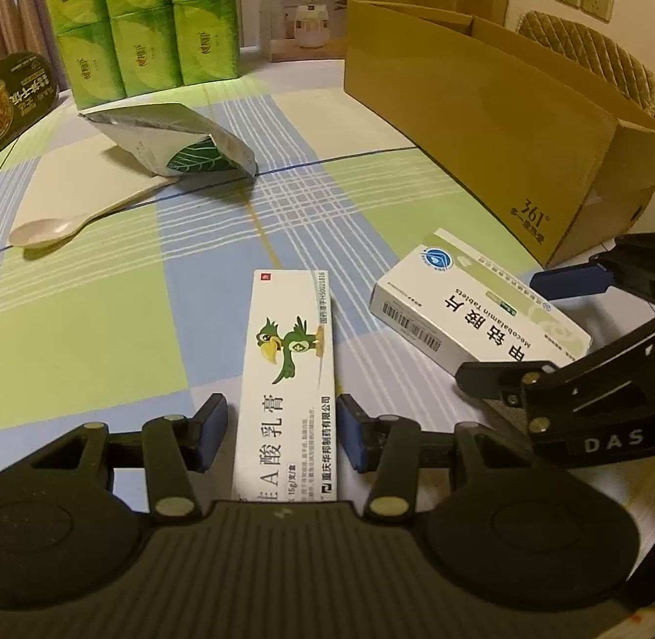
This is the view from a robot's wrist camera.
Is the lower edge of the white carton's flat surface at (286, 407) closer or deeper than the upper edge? closer
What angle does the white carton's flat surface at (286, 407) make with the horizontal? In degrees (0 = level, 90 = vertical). 3 degrees
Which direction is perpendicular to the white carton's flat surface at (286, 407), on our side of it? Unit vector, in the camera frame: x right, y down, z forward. (0.06, -0.59, -0.80)
